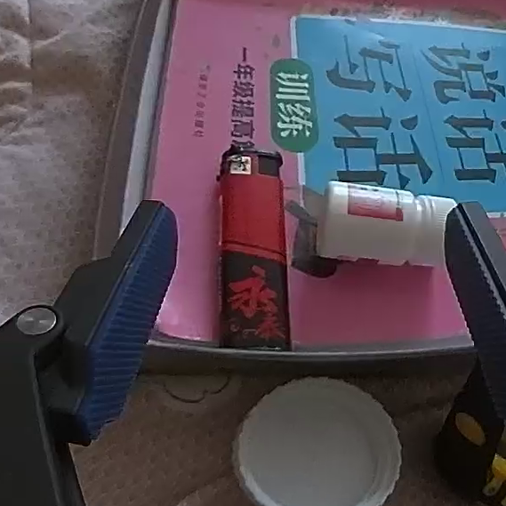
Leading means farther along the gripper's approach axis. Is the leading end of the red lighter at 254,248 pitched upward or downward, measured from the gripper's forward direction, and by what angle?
32° up

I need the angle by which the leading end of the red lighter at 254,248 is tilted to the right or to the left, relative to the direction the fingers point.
6° left

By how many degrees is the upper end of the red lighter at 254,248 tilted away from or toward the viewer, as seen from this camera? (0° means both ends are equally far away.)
25° away

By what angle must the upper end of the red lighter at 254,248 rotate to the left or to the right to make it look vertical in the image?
turn it 2° right

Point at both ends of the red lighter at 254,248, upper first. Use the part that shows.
251,144 and 259,351

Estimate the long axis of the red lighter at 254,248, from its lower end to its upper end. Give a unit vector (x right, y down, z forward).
[-0.03, -0.92, 0.40]

